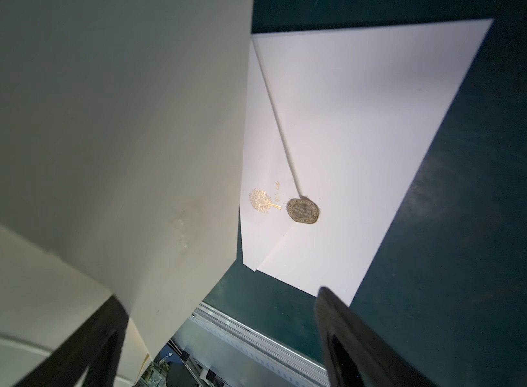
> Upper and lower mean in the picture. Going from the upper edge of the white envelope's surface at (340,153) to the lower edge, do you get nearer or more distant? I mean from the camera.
More distant
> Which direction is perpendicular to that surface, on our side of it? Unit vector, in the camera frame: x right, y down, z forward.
[-0.37, 0.60, -0.71]
